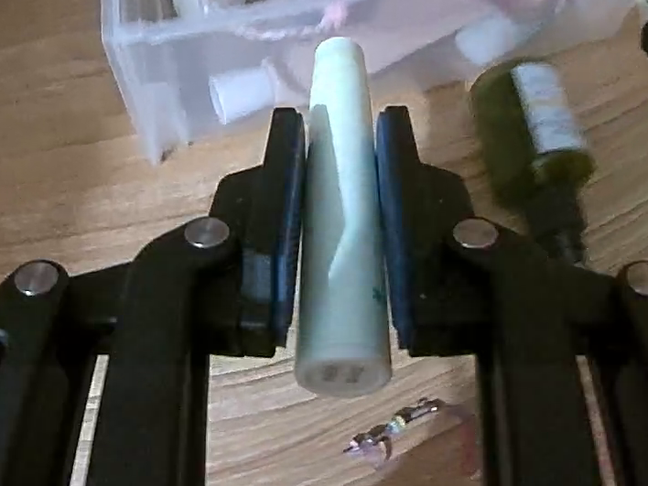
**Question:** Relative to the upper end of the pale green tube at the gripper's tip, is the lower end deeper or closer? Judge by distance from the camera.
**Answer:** Closer

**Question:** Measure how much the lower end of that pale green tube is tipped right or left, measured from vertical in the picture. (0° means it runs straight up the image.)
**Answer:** 2° right

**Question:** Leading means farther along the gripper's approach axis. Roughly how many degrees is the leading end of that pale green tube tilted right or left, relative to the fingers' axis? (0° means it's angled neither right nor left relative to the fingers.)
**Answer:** 1° left

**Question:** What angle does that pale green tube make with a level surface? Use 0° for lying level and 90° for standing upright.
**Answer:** 11°

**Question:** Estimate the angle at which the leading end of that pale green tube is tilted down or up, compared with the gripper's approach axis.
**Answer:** 14° up

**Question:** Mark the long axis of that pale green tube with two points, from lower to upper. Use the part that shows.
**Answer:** column 349, row 397 and column 337, row 37

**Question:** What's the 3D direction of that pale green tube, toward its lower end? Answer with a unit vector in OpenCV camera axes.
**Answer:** (0.00, 0.83, -0.56)

